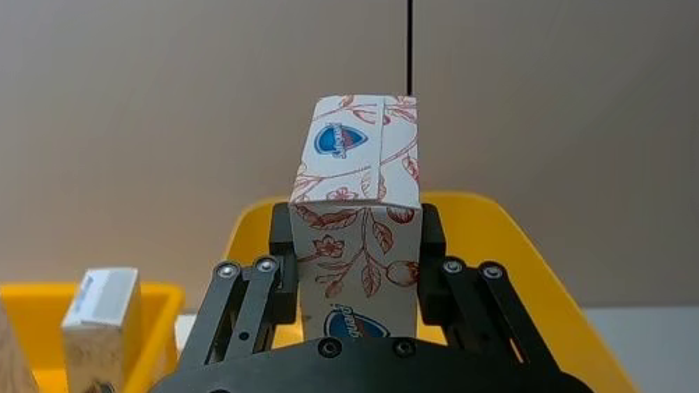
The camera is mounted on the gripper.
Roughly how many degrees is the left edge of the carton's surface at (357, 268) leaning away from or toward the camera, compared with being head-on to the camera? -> away by 4 degrees
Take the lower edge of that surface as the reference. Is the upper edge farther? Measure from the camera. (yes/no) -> no
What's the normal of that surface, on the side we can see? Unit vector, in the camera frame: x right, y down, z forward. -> x=-0.05, y=0.68, z=-0.73
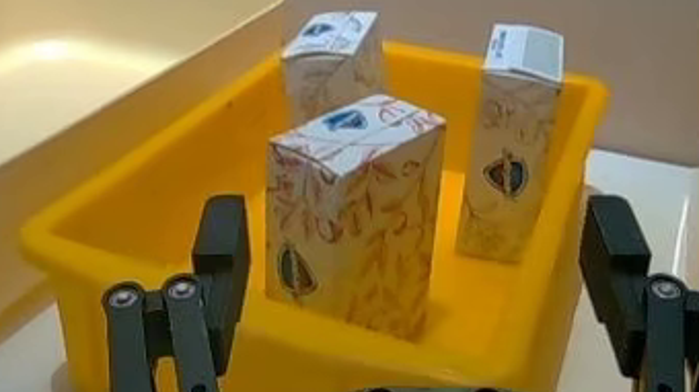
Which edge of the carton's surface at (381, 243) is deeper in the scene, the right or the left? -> right
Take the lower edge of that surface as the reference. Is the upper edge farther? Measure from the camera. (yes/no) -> no
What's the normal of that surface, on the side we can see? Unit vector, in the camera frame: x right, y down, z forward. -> x=0.74, y=0.39, z=-0.55
